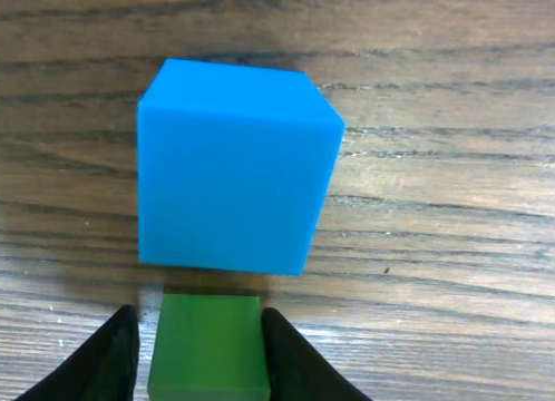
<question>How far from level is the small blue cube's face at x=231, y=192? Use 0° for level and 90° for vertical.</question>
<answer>2 deg</answer>
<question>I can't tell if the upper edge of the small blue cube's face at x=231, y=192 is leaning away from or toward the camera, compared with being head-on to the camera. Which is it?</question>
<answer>toward</answer>
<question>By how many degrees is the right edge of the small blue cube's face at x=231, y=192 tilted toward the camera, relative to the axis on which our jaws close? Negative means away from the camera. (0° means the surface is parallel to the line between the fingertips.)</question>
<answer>3</answer>
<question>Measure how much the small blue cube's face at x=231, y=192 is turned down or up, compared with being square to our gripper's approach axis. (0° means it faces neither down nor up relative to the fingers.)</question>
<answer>down by 2 deg</answer>
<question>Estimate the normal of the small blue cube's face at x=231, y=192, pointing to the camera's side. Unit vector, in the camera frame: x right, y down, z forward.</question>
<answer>x=0.12, y=0.49, z=-0.86</answer>
